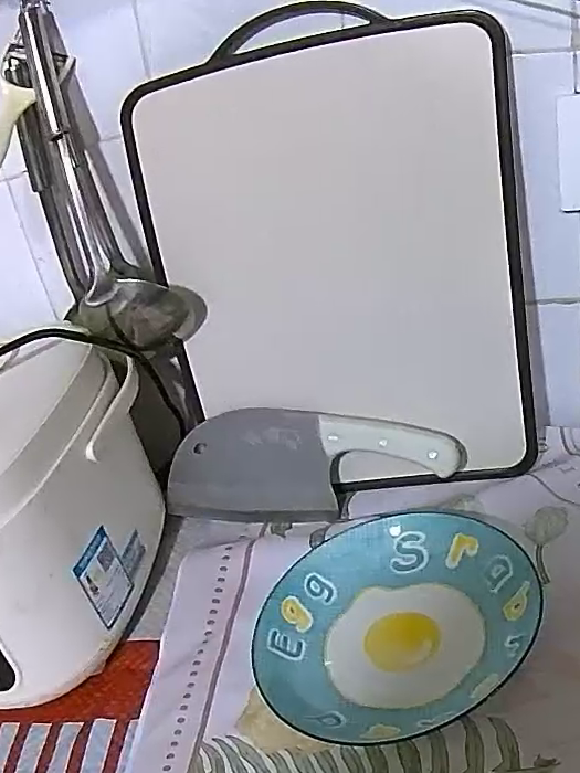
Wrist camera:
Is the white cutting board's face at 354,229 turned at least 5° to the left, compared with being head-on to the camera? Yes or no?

yes

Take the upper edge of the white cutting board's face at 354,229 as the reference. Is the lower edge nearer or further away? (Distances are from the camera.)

further away

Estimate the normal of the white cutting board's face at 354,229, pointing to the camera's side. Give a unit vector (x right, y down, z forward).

(-0.26, 0.44, -0.86)

